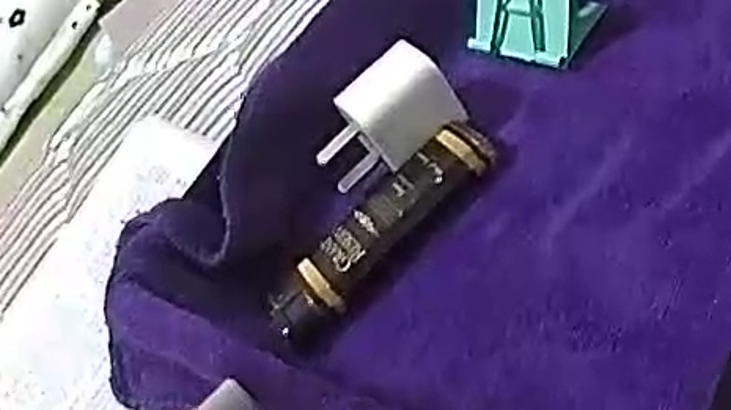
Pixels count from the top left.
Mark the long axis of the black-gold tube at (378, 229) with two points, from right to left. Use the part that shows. (481, 130) and (279, 332)
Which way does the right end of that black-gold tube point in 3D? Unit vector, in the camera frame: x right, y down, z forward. (0.73, -0.68, 0.08)
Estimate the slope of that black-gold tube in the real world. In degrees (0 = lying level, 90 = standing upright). 2°
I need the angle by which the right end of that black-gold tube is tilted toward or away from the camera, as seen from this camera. 4° away
